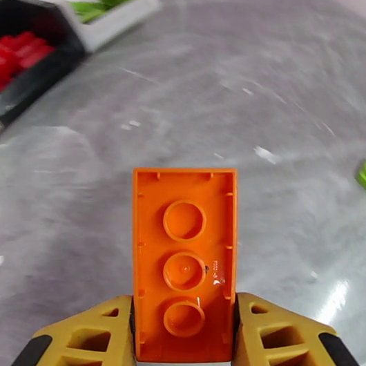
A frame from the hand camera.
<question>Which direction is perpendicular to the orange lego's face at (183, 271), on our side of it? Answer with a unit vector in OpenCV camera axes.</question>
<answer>[0.04, -0.18, -0.98]</answer>
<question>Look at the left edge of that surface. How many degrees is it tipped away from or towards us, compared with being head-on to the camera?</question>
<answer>3° towards us</answer>
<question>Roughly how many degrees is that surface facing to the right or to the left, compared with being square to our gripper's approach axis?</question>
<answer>3° to the right</answer>
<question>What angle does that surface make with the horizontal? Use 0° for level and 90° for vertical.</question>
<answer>17°</answer>
